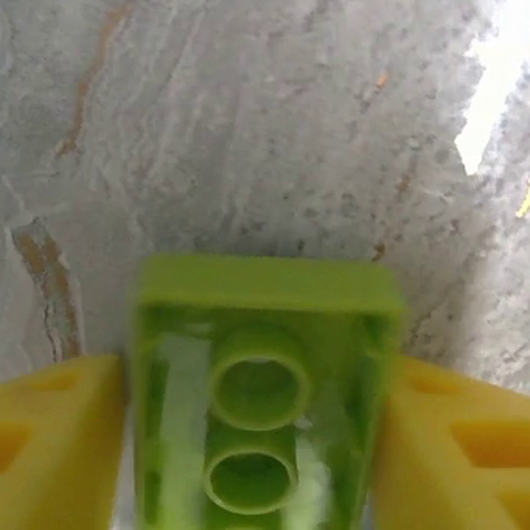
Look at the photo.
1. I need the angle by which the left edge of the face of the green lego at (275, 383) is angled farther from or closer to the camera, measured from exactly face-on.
2 deg closer
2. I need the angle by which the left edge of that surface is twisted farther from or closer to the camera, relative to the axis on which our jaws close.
1 deg farther
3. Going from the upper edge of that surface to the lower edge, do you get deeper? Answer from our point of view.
Yes
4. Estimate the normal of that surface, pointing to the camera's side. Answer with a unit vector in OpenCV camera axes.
x=0.01, y=0.45, z=-0.89
